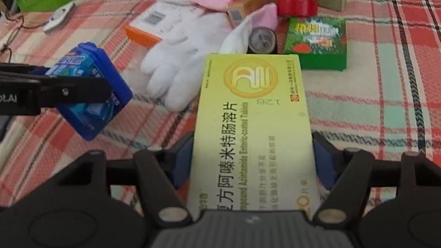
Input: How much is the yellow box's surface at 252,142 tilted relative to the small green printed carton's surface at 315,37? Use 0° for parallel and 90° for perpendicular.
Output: 9 degrees
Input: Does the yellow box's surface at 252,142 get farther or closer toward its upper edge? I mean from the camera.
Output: Farther
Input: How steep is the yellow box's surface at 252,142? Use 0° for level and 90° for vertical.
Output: 11 degrees
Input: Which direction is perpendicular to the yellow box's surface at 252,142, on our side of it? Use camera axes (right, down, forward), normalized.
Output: [-0.08, -0.52, -0.85]
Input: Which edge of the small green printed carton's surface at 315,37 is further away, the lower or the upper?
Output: Upper
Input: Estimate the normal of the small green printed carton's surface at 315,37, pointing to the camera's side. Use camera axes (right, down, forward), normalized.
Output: [-0.22, -0.57, -0.79]
